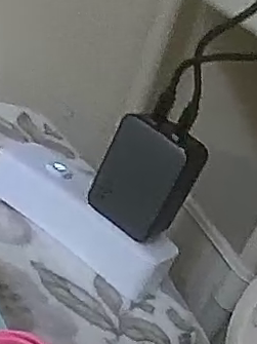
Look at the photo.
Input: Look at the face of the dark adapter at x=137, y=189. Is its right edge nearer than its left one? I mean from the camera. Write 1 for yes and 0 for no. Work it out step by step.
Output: Normal (right, down, forward): (-0.35, 0.20, -0.91)
Result: 1
